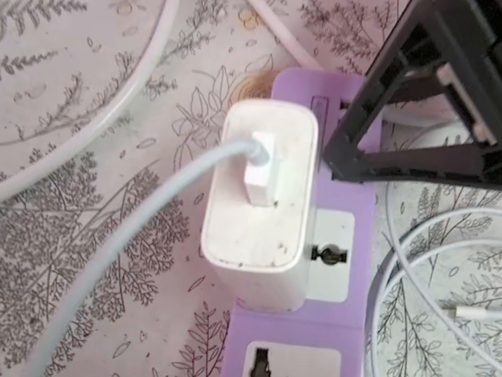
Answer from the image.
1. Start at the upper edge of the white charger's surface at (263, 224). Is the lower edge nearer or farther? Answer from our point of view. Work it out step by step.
Normal (right, down, forward): x=-0.14, y=-0.28, z=-0.95
Result: Nearer
